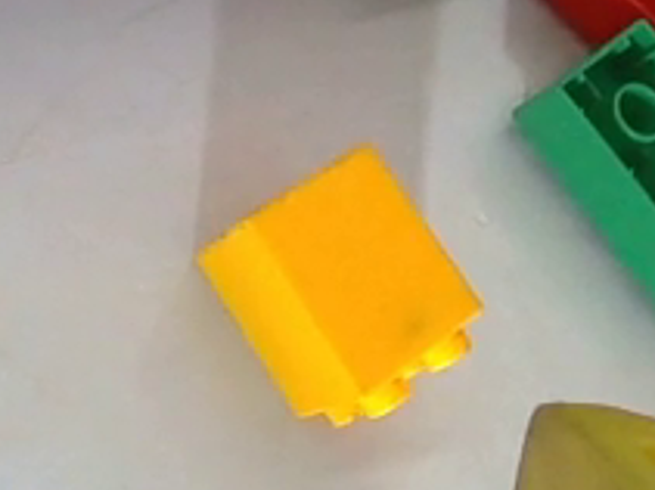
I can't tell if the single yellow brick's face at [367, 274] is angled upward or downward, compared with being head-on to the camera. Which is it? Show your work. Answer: Normal (right, down, forward): x=0.38, y=-0.23, z=-0.90
Result: Up.
